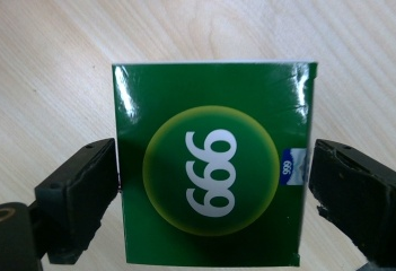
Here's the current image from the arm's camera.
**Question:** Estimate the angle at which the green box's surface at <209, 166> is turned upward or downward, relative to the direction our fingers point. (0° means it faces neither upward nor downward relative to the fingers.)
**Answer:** 6 degrees upward.

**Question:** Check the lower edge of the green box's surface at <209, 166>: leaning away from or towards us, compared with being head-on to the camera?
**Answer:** Away from us.

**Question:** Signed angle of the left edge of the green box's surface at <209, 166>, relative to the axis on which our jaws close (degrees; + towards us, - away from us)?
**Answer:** -3

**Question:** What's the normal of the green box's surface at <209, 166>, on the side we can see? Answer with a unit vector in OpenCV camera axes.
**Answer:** x=-0.03, y=0.21, z=-0.98

